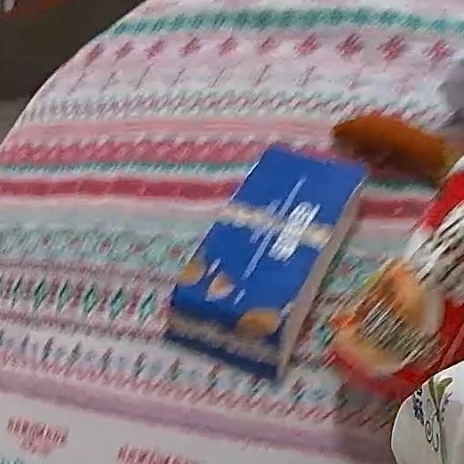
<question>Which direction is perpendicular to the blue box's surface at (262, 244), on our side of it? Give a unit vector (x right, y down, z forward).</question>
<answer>[-0.22, -0.58, -0.78]</answer>
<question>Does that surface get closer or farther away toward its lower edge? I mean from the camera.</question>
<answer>closer</answer>
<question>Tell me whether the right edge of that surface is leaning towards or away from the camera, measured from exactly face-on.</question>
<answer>towards</answer>
